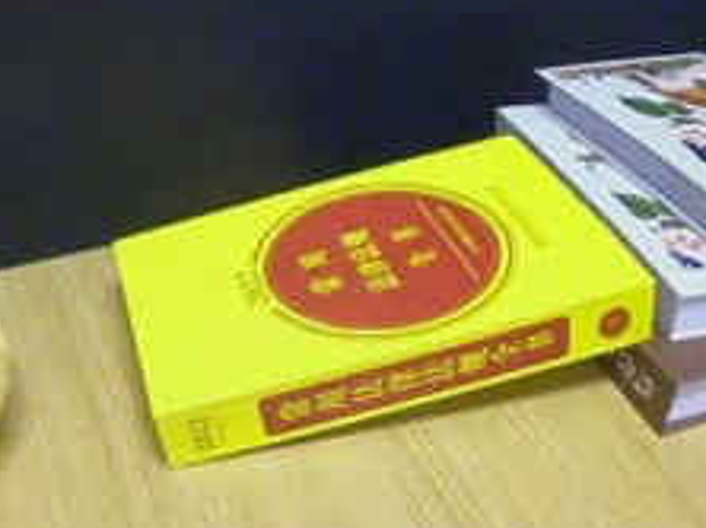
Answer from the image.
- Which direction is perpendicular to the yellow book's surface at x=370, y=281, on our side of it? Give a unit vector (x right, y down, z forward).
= [-0.13, -0.80, -0.59]
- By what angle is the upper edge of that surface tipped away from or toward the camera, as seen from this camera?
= 52° away
